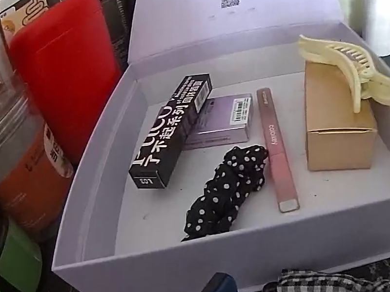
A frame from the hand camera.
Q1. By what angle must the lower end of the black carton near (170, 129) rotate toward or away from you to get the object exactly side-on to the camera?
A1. Turn it away from me by 44 degrees.

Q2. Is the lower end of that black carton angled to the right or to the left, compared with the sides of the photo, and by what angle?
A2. Left by 26 degrees.

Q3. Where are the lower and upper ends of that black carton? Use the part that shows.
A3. (144, 190) and (202, 71)

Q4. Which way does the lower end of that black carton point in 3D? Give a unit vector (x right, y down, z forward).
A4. (-0.27, 0.70, -0.66)

